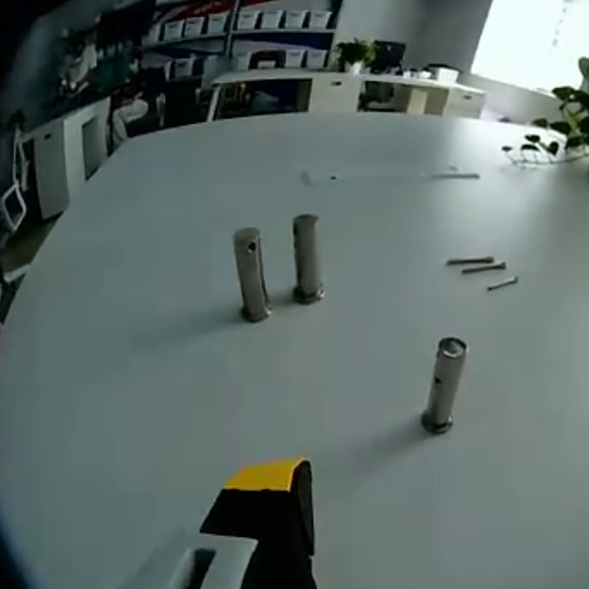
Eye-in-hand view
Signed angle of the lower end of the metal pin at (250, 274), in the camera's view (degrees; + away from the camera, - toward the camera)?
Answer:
32
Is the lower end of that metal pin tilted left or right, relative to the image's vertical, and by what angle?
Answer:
right by 9 degrees
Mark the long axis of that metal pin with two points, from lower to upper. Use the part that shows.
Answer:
(259, 321) and (245, 227)
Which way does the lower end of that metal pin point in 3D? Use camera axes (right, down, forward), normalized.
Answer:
(0.10, 0.81, 0.58)
